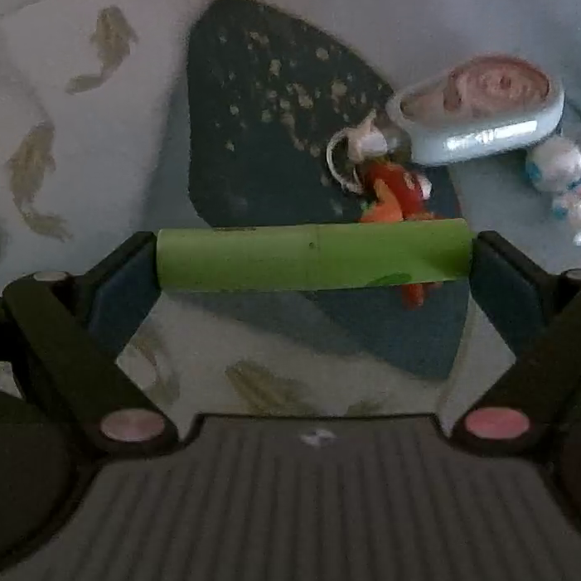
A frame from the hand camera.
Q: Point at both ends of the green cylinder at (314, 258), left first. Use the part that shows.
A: (156, 257) and (472, 251)
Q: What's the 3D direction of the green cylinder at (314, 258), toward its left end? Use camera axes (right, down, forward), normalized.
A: x=-1.00, y=0.02, z=0.02
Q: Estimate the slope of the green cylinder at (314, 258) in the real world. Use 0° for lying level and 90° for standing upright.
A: 9 degrees.
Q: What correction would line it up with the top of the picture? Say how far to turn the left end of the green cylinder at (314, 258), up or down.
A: Turn it 1 degree up.
